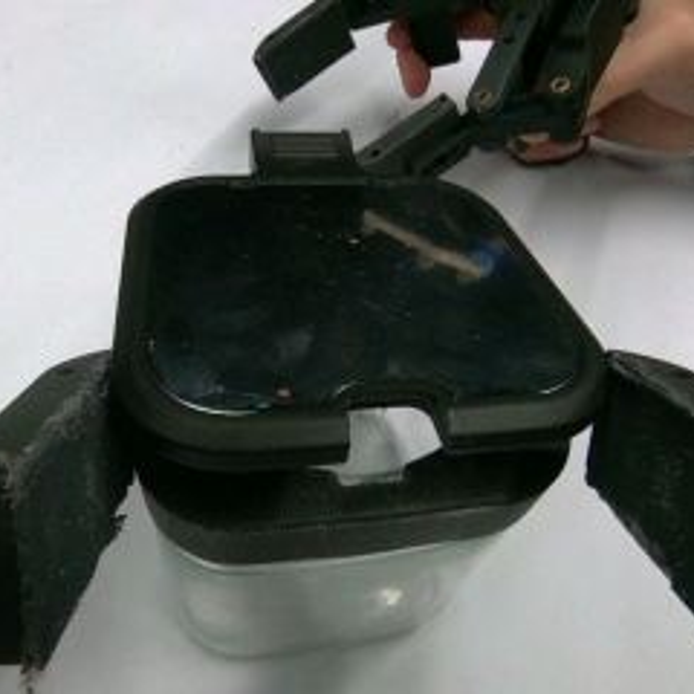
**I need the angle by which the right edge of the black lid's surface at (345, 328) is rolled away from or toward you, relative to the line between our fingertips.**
away from me by 3°

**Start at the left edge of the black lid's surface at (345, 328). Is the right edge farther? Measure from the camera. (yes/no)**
yes

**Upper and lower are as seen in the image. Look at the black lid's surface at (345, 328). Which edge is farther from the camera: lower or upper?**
the upper edge

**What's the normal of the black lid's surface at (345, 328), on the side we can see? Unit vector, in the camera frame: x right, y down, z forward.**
[0.11, -0.68, -0.72]

